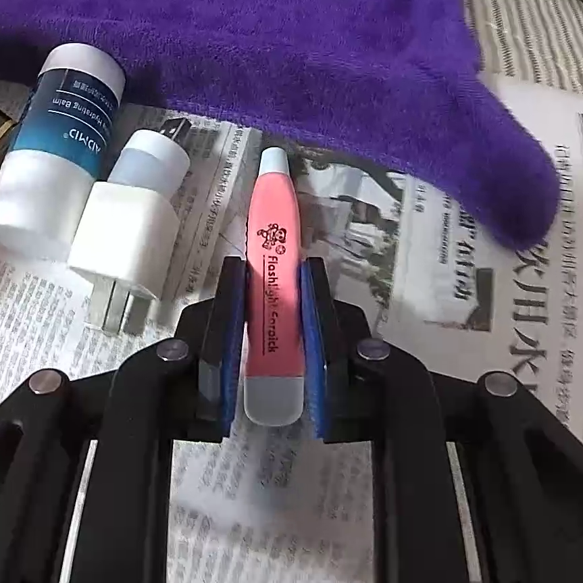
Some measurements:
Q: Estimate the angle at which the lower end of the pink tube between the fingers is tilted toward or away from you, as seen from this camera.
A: toward by 14 deg
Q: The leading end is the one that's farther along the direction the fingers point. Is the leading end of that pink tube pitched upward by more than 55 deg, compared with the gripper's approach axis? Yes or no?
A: no
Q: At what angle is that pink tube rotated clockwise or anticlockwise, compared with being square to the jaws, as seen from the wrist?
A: anticlockwise by 1 deg
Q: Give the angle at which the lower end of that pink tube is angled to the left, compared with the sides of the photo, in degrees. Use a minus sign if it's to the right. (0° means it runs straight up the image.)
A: -1
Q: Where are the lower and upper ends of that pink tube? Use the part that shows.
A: [275, 425] and [273, 148]
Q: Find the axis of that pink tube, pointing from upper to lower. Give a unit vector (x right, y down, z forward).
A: (0.02, 0.98, -0.20)
